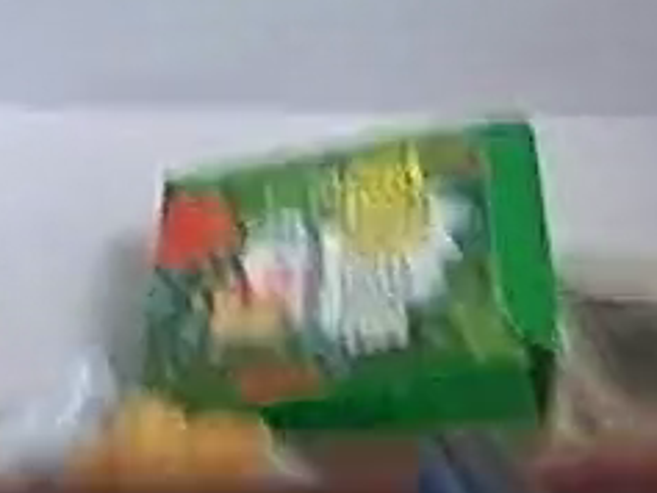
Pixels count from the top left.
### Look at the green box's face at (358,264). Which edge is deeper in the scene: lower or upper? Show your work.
Normal (right, down, forward): [-0.03, -0.67, -0.74]
Result: the upper edge

